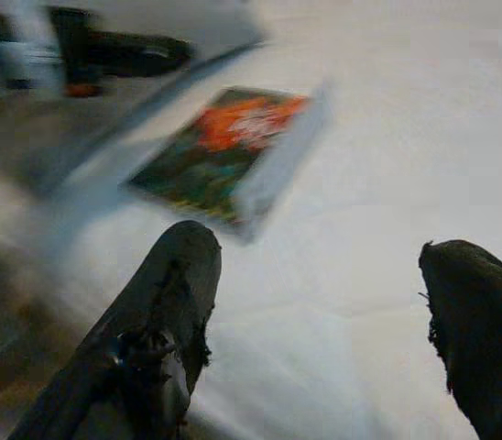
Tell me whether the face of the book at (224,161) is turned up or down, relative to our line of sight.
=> Up.
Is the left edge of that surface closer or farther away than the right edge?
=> Farther away.
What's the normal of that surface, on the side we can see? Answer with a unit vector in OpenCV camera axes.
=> x=-0.22, y=-0.62, z=-0.75
